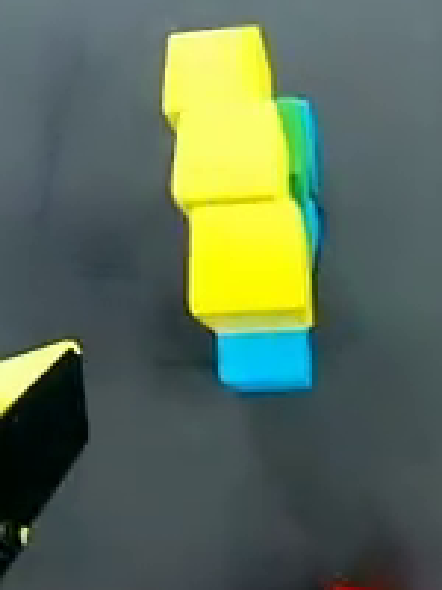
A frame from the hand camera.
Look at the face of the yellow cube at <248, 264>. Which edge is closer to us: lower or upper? Lower
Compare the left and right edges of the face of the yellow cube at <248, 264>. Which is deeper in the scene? Left
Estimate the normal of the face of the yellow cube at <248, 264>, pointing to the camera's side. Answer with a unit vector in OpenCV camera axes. [-0.20, -0.31, -0.93]
